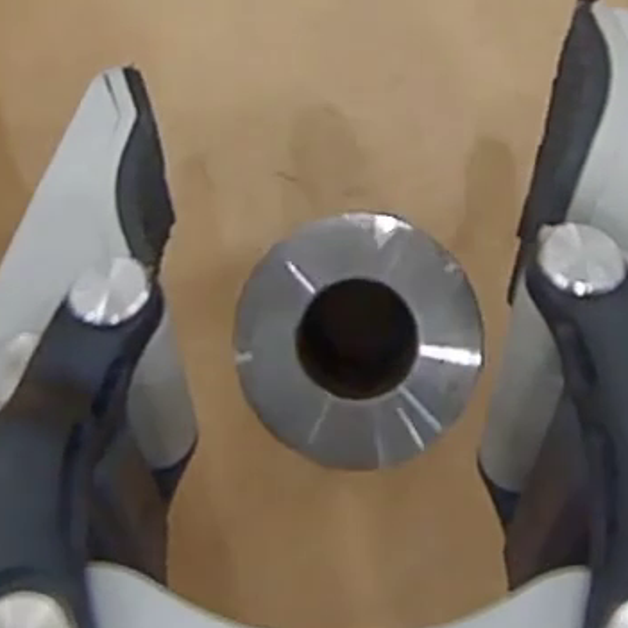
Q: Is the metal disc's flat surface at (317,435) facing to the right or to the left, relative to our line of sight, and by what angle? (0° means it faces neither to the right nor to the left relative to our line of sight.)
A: 6 deg to the left
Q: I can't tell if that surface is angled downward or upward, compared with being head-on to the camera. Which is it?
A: Downward
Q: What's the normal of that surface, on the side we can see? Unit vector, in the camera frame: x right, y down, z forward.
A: [-0.10, 0.08, -0.99]
